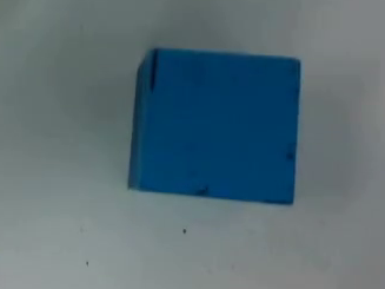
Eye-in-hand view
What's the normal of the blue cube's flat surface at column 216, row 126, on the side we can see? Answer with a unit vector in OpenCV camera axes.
[0.18, -0.08, -0.98]
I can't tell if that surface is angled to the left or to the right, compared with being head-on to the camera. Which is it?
to the right
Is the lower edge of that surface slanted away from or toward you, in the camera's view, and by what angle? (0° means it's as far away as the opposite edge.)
6° toward me
